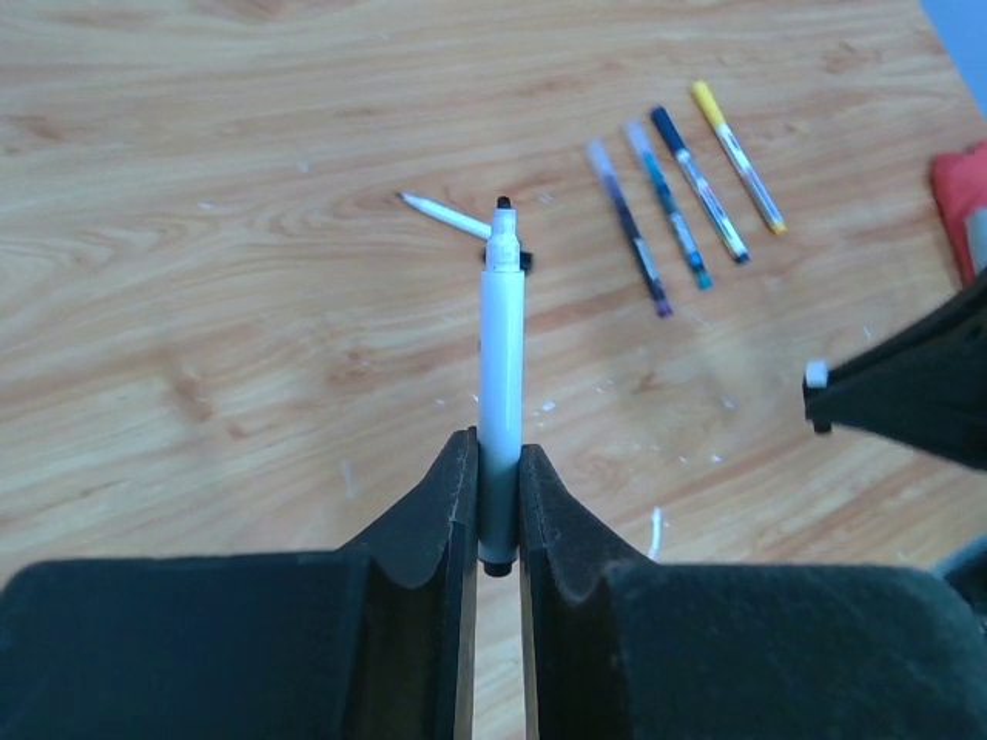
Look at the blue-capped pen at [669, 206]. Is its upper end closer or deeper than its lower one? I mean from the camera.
deeper
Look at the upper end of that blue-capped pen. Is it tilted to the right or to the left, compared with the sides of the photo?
left
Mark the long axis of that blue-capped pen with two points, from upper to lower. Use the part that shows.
[630, 121] and [707, 288]
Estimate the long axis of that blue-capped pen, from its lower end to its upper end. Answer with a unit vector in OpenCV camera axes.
x=-0.36, y=-0.92, z=0.14
